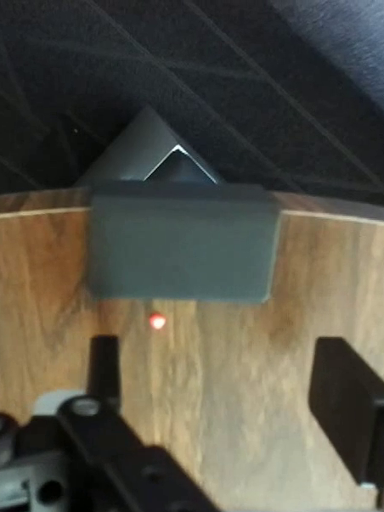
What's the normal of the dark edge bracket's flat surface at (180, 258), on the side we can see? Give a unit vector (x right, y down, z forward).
[0.13, 0.31, -0.94]
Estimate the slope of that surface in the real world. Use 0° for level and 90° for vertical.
0 deg
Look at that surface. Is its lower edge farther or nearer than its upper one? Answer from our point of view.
farther
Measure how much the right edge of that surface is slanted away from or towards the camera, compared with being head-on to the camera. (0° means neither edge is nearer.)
away by 7 deg
